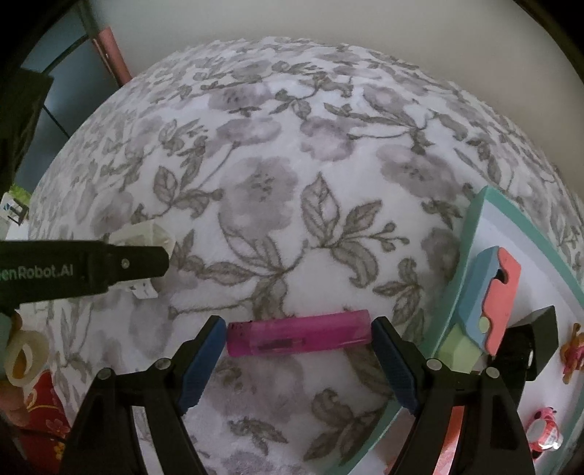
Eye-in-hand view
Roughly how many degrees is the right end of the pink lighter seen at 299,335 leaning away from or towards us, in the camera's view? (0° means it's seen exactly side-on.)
3° towards us

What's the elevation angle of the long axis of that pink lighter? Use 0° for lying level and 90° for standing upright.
1°

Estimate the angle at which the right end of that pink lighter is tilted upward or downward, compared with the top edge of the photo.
6° upward

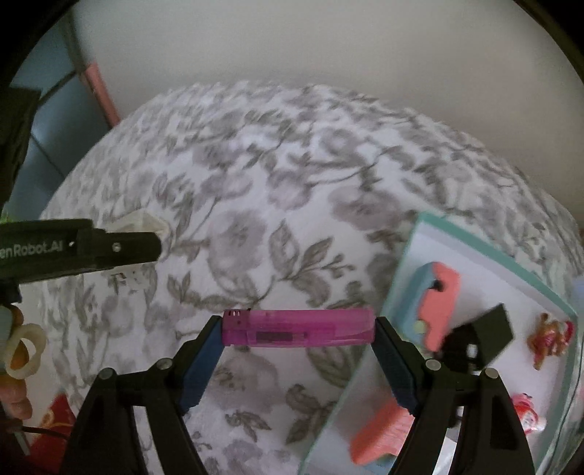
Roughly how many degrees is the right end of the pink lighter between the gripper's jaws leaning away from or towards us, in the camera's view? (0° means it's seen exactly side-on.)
0°

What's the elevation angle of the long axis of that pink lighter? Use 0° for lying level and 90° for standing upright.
4°

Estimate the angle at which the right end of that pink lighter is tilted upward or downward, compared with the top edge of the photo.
1° upward

